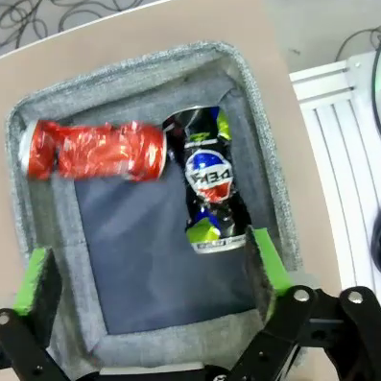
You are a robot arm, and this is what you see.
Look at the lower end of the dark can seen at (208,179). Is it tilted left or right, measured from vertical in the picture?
right
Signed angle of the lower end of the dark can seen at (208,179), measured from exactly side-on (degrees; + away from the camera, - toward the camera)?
-6
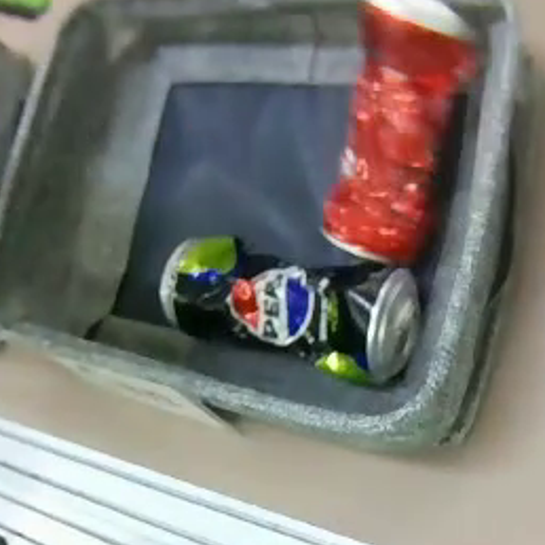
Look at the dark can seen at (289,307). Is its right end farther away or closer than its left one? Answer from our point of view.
closer
